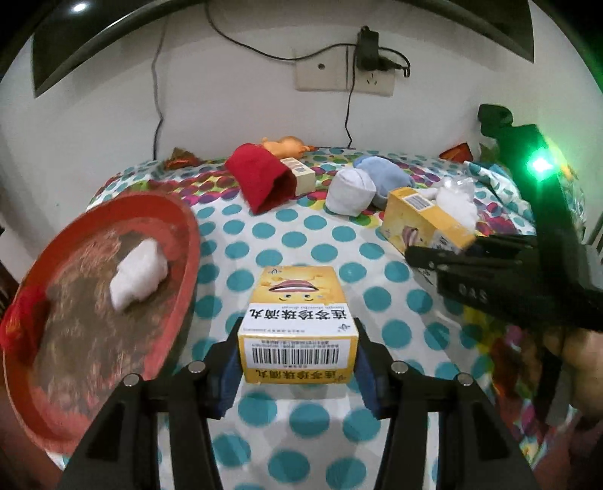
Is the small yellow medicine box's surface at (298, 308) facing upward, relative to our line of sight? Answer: Yes.
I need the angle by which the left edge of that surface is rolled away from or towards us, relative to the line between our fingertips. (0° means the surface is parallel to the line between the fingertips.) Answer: 1 degree away from us.
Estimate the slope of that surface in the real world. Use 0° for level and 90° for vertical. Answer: 26 degrees.
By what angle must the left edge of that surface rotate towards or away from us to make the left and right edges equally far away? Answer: 0 degrees.
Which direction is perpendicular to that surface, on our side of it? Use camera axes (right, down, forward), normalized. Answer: [0.00, -0.95, -0.32]
